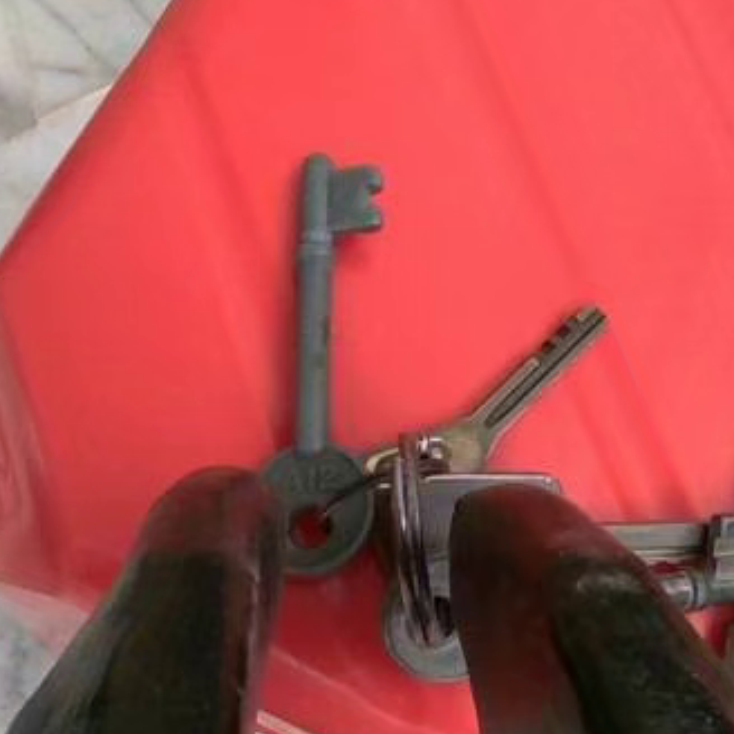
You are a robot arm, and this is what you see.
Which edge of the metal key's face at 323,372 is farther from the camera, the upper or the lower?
Upper
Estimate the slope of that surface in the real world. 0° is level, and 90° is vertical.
4 degrees
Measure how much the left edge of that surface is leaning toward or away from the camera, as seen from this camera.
Toward by 1 degree
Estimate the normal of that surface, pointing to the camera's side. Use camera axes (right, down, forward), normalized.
x=0.06, y=-0.41, z=-0.91
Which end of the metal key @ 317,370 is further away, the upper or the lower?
Upper
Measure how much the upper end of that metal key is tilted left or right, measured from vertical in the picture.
Right by 1 degree
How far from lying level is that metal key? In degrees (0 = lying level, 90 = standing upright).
1 degree
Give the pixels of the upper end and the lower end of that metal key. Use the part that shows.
321,155 and 313,574
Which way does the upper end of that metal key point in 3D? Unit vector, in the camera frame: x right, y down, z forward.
x=0.00, y=-0.92, z=0.40
